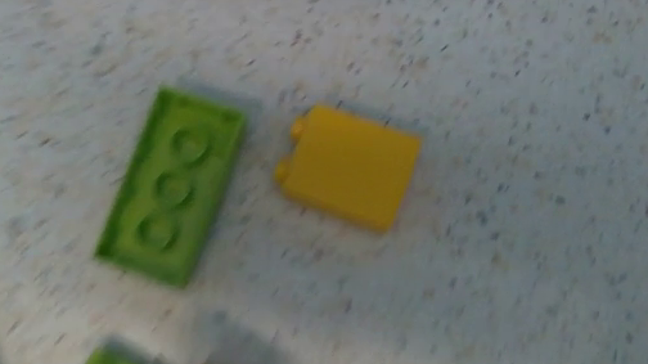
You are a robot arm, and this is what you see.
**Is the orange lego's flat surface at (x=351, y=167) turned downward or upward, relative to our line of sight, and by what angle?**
17° up.

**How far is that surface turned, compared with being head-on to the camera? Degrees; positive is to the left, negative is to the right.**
-5

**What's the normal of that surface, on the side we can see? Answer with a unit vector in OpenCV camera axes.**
x=0.03, y=-0.27, z=-0.96

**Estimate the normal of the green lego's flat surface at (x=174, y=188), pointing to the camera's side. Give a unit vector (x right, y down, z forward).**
x=0.02, y=-0.26, z=-0.97

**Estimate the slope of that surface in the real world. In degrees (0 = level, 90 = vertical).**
1°.

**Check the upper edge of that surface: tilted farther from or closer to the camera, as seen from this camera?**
Farther.

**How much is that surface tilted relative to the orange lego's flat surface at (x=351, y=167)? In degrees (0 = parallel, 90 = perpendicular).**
1°.

